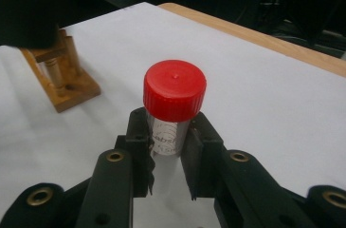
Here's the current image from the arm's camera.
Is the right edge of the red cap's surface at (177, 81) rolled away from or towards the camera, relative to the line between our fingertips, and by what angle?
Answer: 2° towards the camera
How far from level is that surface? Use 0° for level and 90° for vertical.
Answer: 3°
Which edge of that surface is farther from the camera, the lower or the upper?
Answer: the upper edge
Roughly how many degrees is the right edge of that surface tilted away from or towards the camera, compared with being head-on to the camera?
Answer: 8° away from the camera
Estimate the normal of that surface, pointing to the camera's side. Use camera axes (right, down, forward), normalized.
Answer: (0.08, -0.67, -0.74)
